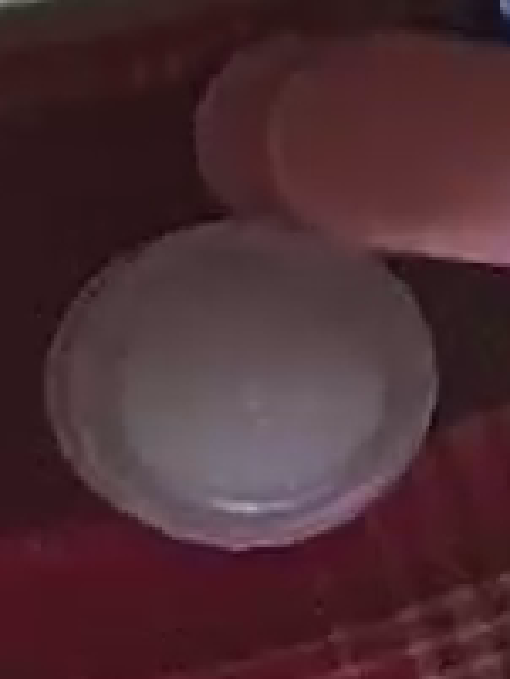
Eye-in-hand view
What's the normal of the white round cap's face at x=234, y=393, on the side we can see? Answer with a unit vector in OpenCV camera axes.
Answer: (0.15, 0.06, -0.99)
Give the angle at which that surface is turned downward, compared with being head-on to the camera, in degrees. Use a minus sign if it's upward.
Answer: 5
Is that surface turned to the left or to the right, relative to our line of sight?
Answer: right
